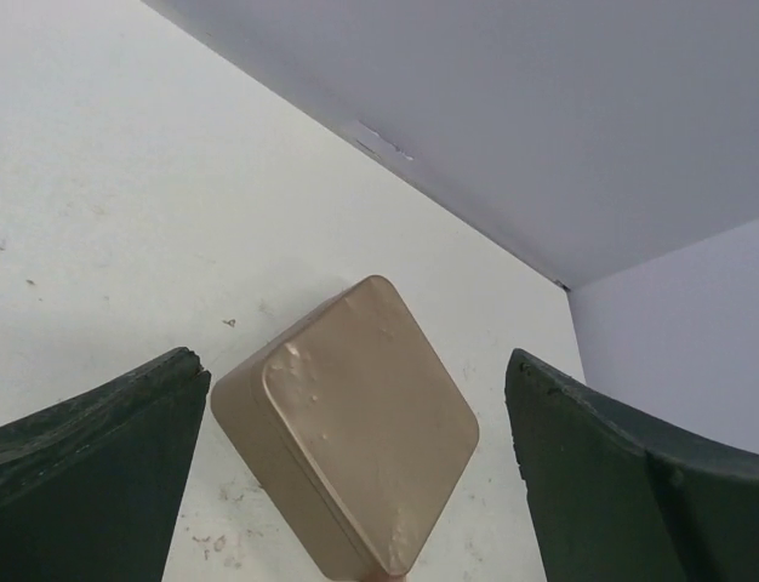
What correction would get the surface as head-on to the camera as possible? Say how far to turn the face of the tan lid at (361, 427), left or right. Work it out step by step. Normal (right, down, forward): (0.70, -0.37, -0.60)
Result: turn it left by 44°
